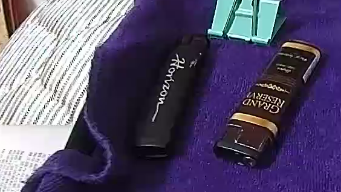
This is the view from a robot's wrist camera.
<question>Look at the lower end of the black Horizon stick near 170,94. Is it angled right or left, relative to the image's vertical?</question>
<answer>Left.</answer>
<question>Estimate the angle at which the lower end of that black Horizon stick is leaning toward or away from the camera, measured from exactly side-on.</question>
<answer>41 degrees toward the camera.</answer>
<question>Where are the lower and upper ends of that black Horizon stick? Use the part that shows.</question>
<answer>146,157 and 199,32</answer>
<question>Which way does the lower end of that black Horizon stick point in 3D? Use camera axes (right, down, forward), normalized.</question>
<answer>(-0.30, 0.71, -0.64)</answer>
